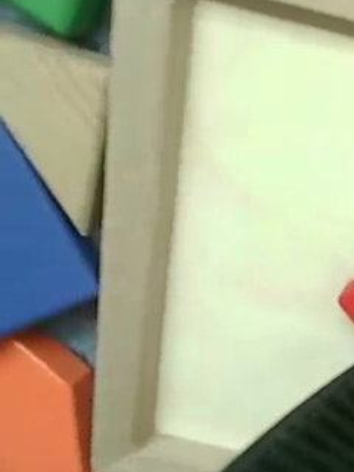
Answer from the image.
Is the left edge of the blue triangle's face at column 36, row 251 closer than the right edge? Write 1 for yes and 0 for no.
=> 0
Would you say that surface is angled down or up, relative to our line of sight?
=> down
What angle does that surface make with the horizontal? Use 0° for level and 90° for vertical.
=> 14 degrees
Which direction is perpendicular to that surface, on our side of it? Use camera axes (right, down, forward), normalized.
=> (-0.24, 0.22, -0.94)
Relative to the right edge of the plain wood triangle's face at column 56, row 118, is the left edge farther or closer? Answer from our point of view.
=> farther
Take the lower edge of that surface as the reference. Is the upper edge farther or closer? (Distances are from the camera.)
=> closer
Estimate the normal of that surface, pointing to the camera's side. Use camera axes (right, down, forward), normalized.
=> (-0.42, 0.35, -0.84)
